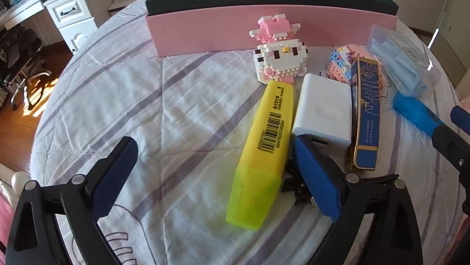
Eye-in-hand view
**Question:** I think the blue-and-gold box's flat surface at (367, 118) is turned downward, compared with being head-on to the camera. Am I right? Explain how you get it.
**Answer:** Normal (right, down, forward): [-0.10, -0.15, -0.98]
Result: No

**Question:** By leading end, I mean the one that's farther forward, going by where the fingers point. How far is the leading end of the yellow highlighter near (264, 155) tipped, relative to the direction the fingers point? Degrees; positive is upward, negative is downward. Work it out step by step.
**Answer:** Ends: upper (280, 80); lower (242, 228)
Axis, lower to upper (right, down, forward): [0.29, -0.83, 0.48]
Fingers: [-0.11, -0.50, 0.86]
Result: 32

